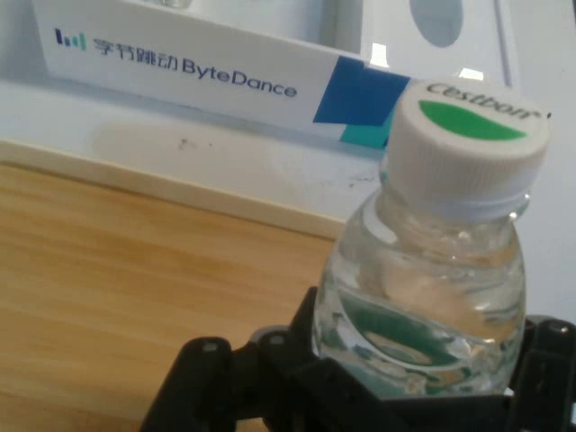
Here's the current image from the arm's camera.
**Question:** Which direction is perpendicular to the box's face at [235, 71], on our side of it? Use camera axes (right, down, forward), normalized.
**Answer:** x=-0.07, y=0.86, z=-0.51

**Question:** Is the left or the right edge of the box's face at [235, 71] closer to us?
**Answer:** the right edge

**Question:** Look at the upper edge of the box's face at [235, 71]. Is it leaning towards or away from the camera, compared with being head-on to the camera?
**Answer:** towards the camera

